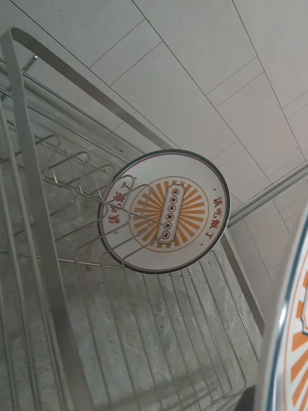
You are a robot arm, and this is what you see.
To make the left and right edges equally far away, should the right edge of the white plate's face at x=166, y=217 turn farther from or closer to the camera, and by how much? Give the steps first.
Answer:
Normal (right, down, forward): [-0.36, -0.46, -0.82]
Result: Turn it 21 deg farther from the camera
